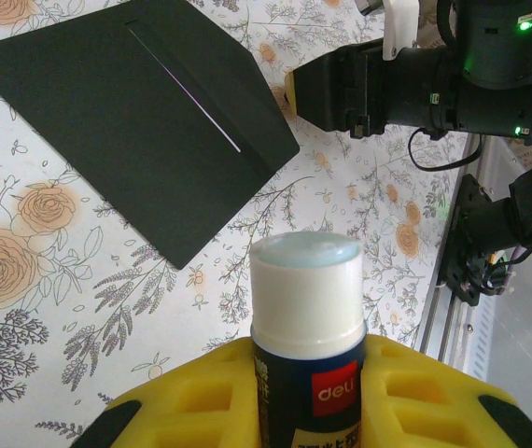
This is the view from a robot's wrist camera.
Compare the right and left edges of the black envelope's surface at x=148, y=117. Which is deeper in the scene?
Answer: right
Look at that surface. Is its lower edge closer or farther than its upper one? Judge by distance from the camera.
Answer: closer
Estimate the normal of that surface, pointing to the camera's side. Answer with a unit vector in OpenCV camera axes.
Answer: [0.51, -0.29, -0.81]
